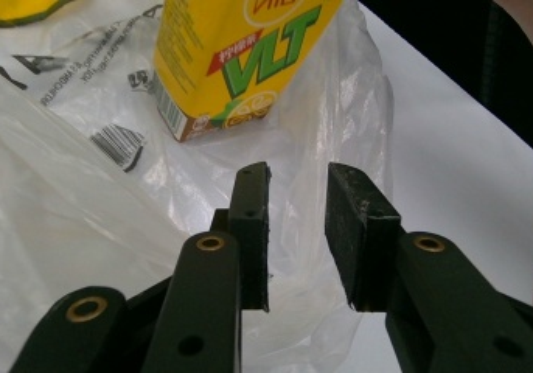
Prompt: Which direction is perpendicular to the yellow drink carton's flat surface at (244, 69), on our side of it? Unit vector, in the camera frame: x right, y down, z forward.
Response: (0.51, 0.82, -0.24)

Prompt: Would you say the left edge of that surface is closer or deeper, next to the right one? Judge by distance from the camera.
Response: closer

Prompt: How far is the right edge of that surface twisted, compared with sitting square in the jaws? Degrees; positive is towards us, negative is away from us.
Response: -31

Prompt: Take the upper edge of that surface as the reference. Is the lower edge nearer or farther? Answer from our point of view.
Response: farther

